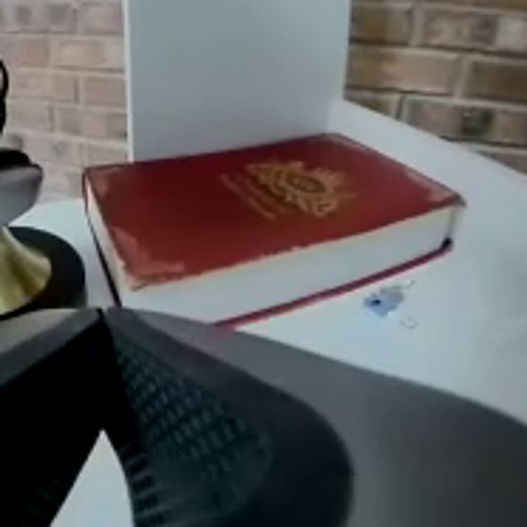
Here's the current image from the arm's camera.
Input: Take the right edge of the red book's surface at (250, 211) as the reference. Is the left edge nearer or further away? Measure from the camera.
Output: Nearer
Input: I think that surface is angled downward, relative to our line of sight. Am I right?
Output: No
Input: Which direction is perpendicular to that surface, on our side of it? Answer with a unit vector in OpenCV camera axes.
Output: x=0.10, y=-0.80, z=-0.59
